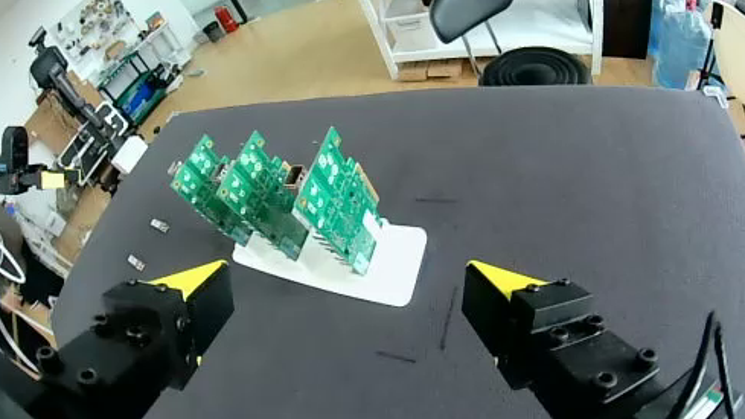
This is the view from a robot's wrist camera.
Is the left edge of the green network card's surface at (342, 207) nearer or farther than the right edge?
Nearer.
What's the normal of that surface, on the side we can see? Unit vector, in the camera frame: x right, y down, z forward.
x=0.90, y=0.07, z=-0.43
